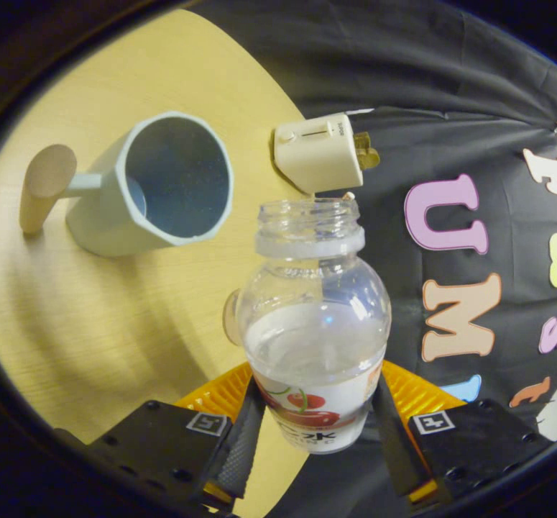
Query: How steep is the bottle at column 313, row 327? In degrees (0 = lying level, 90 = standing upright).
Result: 2 degrees.
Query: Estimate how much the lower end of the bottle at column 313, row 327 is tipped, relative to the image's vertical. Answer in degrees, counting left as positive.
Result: -3
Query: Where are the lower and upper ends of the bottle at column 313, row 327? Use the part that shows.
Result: column 323, row 453 and column 307, row 199
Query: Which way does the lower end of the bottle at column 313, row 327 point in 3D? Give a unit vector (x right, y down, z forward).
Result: (0.04, 1.00, 0.02)
